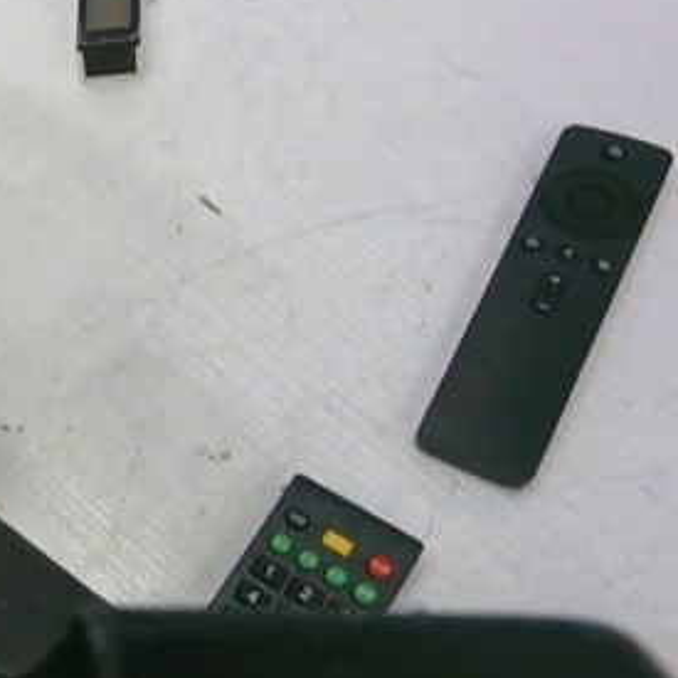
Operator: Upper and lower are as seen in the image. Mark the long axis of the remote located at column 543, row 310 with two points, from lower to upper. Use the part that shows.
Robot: column 464, row 470 and column 628, row 137
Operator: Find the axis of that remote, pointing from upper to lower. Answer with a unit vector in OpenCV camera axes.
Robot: x=-0.40, y=0.80, z=-0.44
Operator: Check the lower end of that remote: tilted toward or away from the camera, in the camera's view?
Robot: Toward the camera
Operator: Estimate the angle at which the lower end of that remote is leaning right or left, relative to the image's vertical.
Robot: Left by 26°
